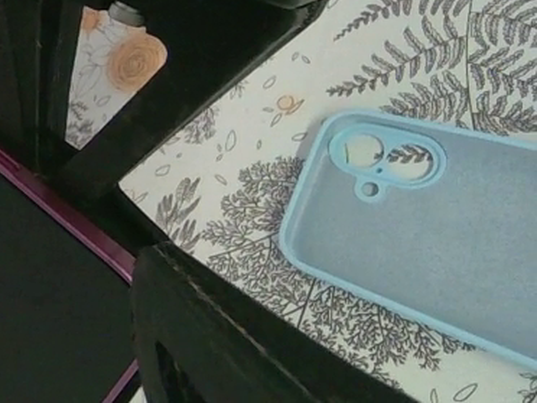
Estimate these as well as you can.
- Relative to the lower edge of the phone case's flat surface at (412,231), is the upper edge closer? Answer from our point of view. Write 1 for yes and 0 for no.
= 0
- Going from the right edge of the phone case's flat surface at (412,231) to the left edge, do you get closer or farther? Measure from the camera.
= farther
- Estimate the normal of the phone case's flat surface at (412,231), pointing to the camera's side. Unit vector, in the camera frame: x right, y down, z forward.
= x=-0.32, y=-0.29, z=-0.90
